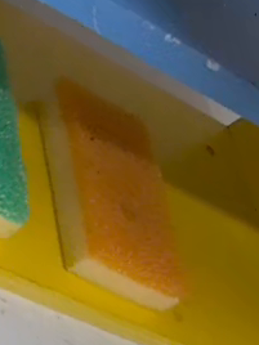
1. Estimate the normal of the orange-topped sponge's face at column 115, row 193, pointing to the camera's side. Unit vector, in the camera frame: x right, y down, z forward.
x=0.72, y=-0.50, z=-0.47
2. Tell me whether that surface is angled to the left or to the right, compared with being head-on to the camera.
Right.
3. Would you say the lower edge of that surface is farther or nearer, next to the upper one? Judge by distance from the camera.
Nearer.
